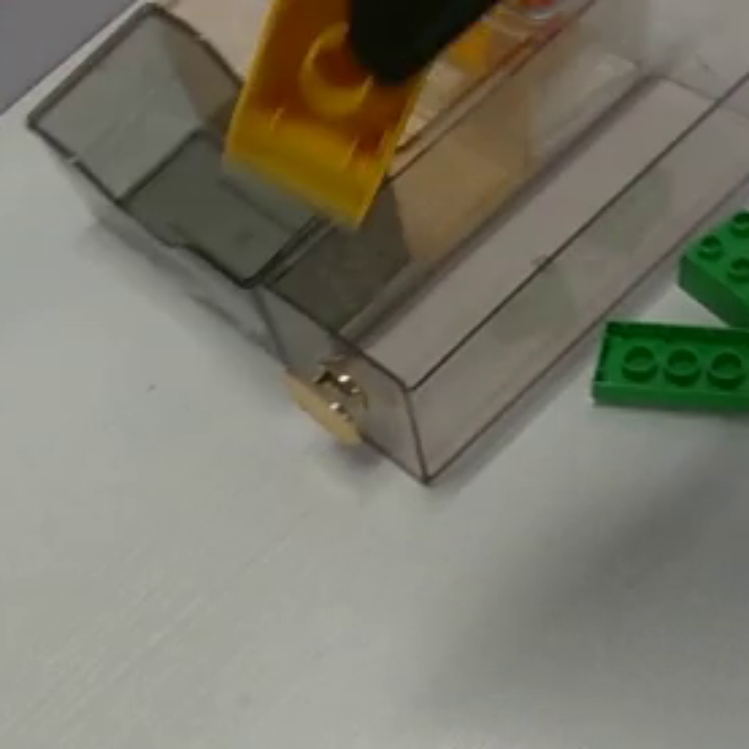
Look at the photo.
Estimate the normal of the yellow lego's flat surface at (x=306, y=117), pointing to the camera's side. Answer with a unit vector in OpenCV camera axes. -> x=-0.19, y=0.34, z=-0.92
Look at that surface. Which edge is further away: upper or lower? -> The lower edge
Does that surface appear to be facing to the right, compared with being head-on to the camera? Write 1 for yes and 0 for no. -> 0
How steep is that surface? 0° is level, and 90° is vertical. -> 57 degrees
